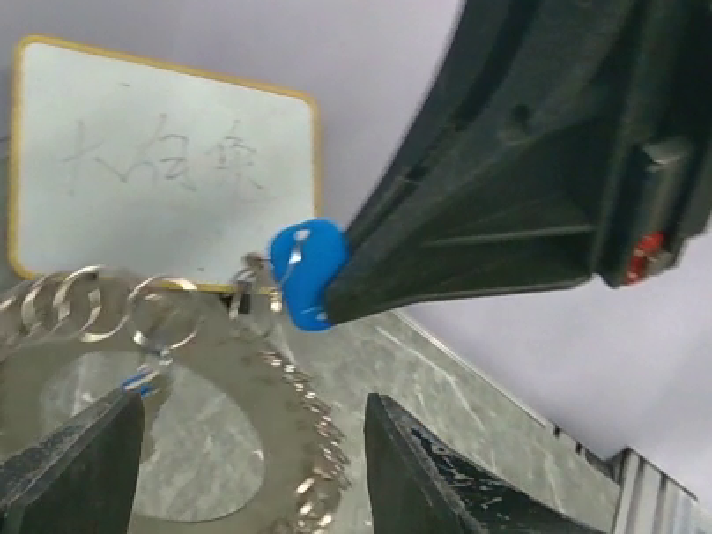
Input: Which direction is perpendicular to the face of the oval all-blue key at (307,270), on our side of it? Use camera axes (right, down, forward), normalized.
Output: [0.38, 0.58, -0.72]
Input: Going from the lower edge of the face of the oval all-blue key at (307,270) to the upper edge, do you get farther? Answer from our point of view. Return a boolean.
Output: false
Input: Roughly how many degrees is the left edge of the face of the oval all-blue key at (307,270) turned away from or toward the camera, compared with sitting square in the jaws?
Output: 18° toward the camera
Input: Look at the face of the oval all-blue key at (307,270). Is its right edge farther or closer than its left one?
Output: farther
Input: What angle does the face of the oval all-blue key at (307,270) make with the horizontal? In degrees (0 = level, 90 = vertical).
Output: 79°
